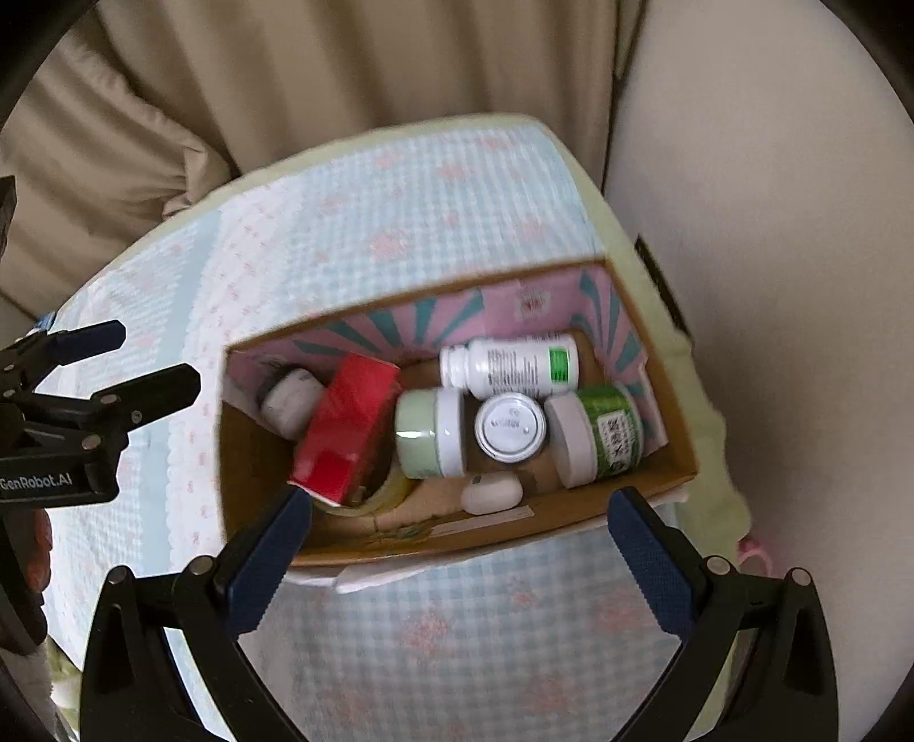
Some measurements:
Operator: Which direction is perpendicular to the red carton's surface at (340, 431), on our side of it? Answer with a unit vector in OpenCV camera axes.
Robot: x=-0.09, y=-0.44, z=-0.89
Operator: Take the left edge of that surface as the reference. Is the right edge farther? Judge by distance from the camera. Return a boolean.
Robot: False
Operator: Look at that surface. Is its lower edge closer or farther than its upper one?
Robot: Closer
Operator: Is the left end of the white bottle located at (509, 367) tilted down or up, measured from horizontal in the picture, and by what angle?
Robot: 2° down
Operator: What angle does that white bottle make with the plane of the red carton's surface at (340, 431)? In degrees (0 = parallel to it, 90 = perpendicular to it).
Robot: 8°
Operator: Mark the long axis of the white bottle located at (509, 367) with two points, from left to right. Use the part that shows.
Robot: (439, 370) and (579, 365)
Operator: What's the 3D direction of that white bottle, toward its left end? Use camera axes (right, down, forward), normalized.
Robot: x=-0.97, y=0.04, z=0.25
